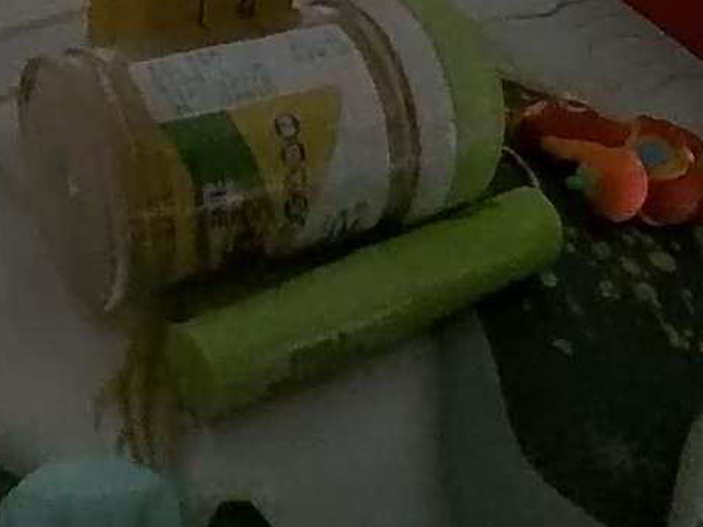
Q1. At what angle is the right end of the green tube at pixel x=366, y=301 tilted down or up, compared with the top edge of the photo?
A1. up by 24 deg

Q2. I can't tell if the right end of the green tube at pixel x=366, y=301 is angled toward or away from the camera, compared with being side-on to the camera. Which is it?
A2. away from the camera

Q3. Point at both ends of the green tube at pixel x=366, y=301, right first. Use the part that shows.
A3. x=556, y=214 and x=174, y=386

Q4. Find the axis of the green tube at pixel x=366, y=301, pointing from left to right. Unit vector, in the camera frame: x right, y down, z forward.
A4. x=0.79, y=-0.33, z=0.51

